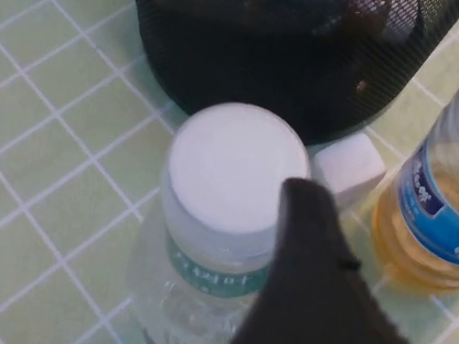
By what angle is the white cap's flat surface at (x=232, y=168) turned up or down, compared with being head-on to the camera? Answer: up by 23°
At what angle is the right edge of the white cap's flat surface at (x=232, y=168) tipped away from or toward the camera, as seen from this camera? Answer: away from the camera by 3°
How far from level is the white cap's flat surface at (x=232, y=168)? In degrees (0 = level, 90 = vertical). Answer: 1°
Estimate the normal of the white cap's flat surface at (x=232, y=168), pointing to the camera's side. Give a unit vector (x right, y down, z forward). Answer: x=0.04, y=-0.38, z=-0.92
